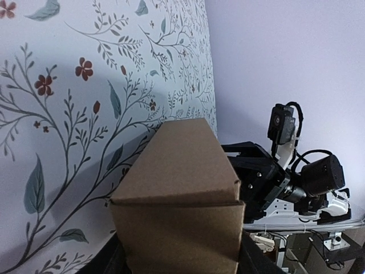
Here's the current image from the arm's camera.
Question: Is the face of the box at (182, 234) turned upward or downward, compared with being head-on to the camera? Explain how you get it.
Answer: Normal (right, down, forward): x=0.00, y=0.22, z=-0.98
Result: down

